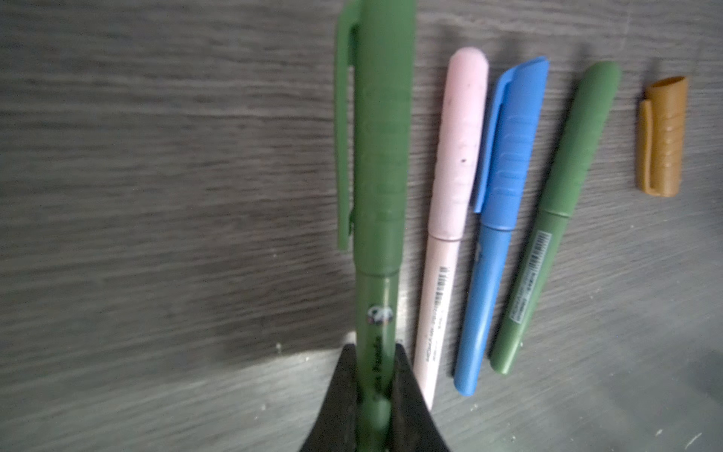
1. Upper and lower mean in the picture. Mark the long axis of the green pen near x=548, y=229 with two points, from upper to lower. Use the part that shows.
x=608, y=61 and x=497, y=372
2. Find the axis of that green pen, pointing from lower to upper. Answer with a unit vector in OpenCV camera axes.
(0.20, -0.95, -0.25)
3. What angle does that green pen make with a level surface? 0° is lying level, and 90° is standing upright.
1 degree
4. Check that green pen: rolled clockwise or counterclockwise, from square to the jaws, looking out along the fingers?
clockwise
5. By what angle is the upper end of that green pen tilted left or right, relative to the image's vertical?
right by 20 degrees
